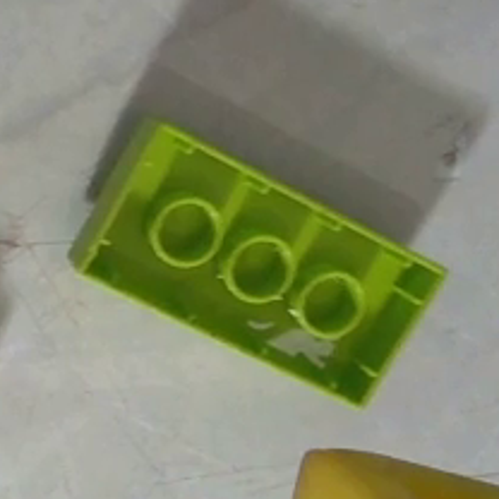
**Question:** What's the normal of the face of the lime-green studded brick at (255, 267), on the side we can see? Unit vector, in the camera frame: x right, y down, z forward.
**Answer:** (0.38, 0.25, -0.89)

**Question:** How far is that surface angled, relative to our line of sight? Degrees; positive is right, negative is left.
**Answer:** 24

